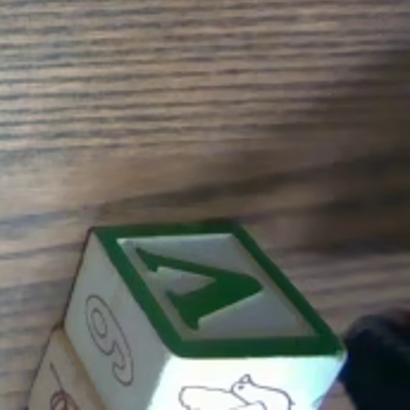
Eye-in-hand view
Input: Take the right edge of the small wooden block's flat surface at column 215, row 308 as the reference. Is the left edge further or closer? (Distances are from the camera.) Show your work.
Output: Normal (right, down, forward): [0.27, -0.74, -0.62]
Result: Closer.
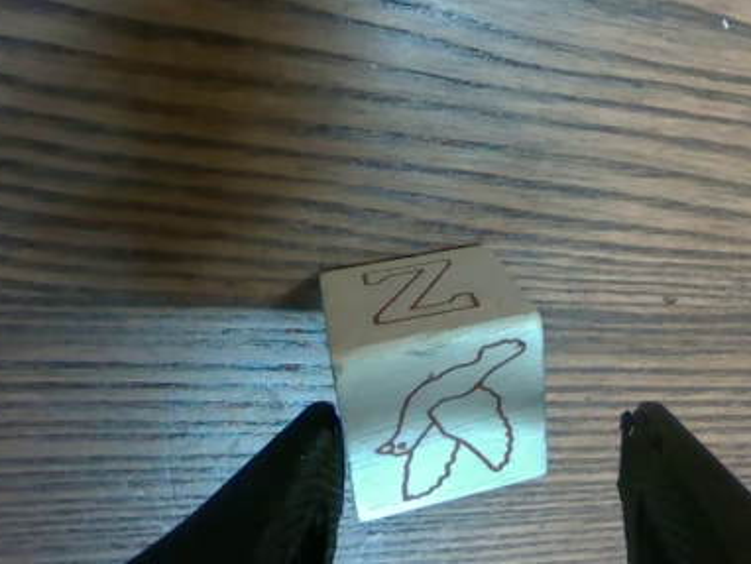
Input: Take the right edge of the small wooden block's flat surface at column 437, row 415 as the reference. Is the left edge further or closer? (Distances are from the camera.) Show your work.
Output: Normal (right, down, forward): [0.12, 0.36, -0.93]
Result: Closer.
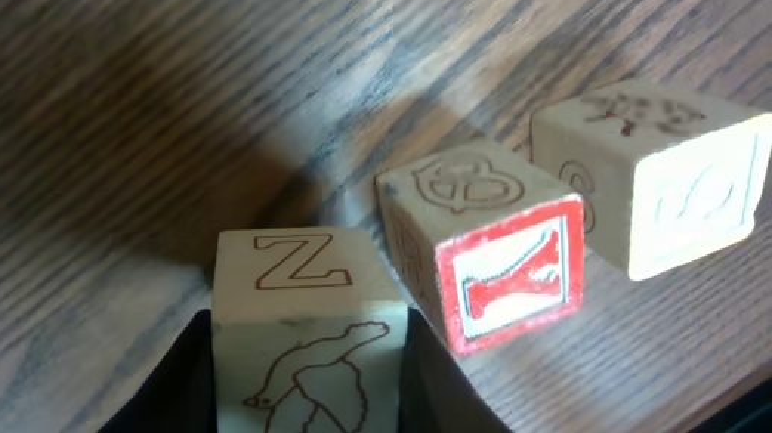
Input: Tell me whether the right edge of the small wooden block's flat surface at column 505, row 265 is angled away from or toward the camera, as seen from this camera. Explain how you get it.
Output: Normal (right, down, forward): [0.34, 0.46, -0.82]
Result: Away from the camera.
